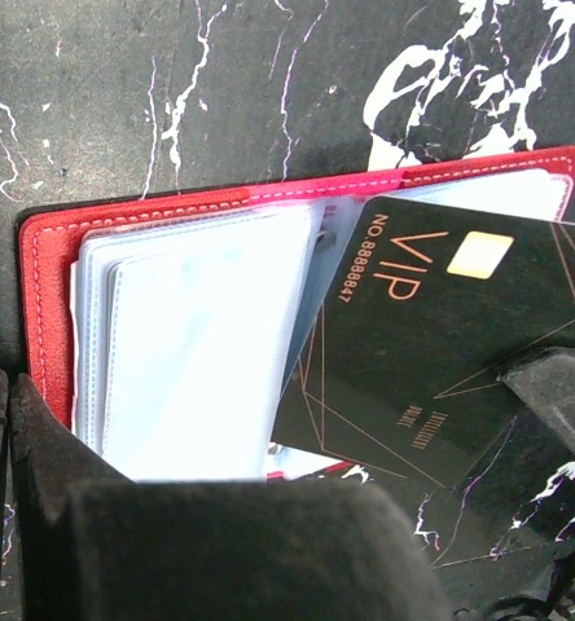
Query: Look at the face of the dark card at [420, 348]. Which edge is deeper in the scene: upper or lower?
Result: the lower edge
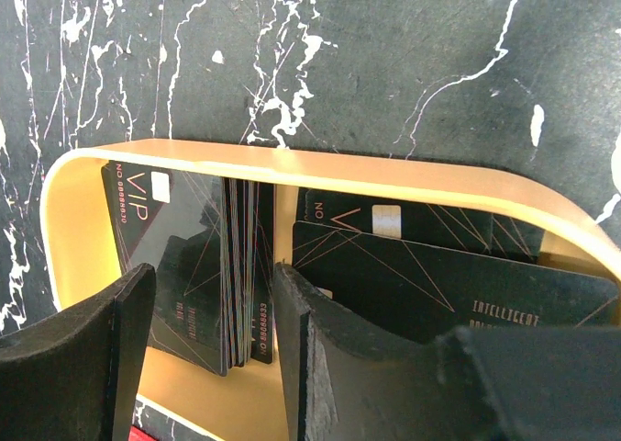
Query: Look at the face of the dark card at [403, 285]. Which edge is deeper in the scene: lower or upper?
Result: the lower edge
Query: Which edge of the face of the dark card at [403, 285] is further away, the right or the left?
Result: the left edge
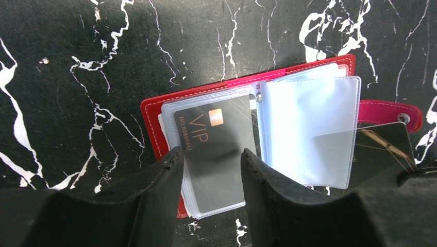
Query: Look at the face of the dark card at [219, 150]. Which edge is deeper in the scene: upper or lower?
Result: the lower edge
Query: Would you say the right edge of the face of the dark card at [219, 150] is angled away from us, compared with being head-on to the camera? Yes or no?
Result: yes
